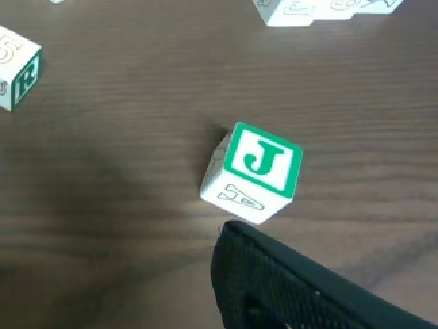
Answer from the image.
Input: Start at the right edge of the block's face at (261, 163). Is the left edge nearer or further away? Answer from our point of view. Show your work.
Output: Normal (right, down, forward): x=0.36, y=-0.44, z=-0.82
Result: nearer
